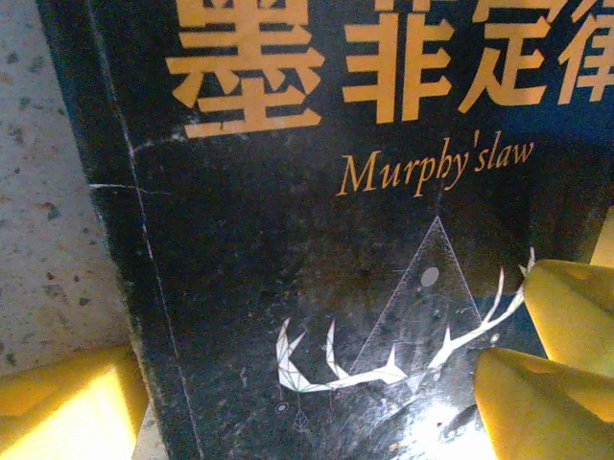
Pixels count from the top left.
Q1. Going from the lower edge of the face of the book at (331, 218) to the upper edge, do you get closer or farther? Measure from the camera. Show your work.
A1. Normal (right, down, forward): x=0.39, y=0.37, z=-0.85
Result: closer

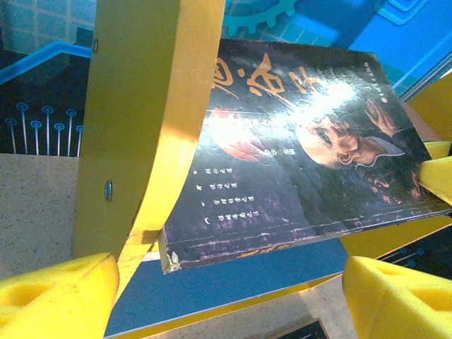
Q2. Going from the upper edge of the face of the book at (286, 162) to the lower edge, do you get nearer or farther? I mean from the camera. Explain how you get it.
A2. Normal (right, down, forward): x=0.36, y=-0.43, z=-0.83
Result: nearer

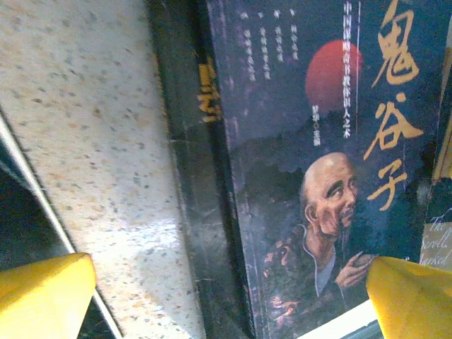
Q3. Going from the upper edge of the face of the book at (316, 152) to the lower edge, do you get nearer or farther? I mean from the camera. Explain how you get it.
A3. Normal (right, down, forward): x=0.38, y=0.25, z=-0.89
Result: farther

